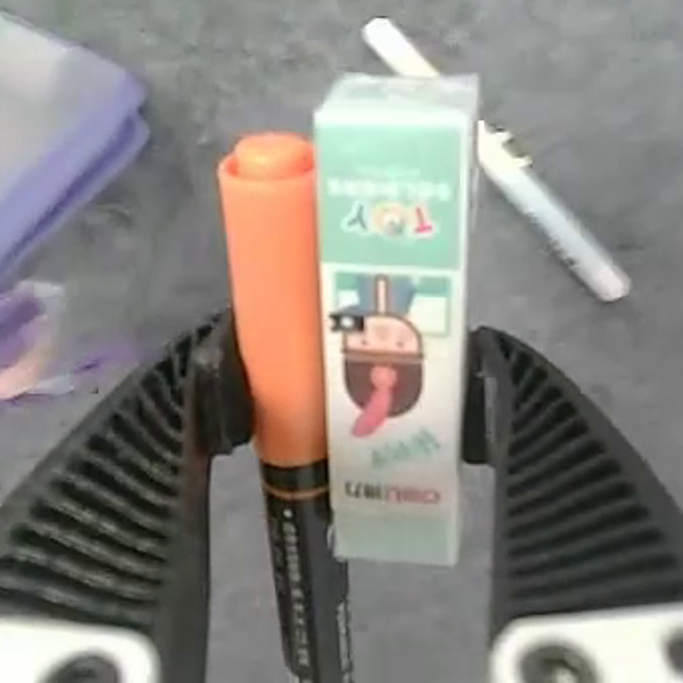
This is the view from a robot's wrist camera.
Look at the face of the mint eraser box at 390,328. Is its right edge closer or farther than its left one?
Closer.
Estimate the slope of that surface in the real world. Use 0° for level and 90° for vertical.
45 deg.
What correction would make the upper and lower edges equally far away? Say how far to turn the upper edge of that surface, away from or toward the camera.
Turn it 35 deg away from the camera.
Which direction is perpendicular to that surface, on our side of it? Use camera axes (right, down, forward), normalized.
[-0.21, 0.57, -0.79]
